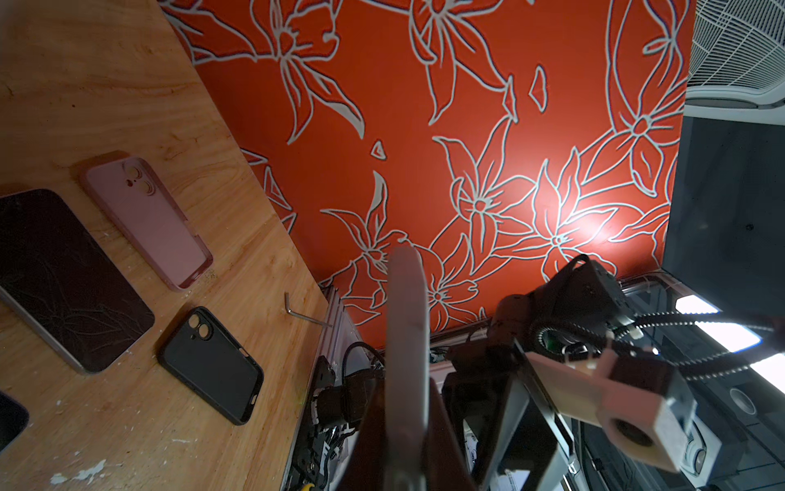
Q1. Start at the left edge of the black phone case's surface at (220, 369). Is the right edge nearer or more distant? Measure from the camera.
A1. More distant

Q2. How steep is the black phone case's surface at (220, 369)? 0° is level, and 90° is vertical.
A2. 1 deg

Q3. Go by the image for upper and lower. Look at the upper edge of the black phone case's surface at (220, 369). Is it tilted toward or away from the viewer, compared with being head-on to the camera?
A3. Away

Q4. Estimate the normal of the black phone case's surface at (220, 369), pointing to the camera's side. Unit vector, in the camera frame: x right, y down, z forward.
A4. (0.95, -0.29, -0.14)

